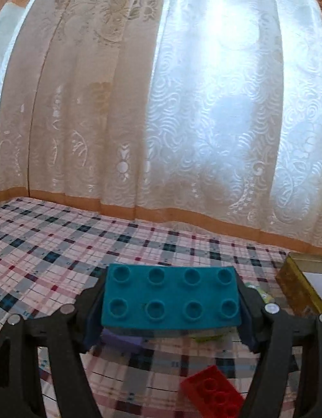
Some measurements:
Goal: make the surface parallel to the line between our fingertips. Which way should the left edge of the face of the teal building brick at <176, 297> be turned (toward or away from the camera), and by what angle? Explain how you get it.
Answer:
Normal (right, down, forward): (0.04, -0.59, -0.80)
Line between the fingertips: (1.00, 0.01, -0.03)
Result: turn it away from the camera by 3 degrees
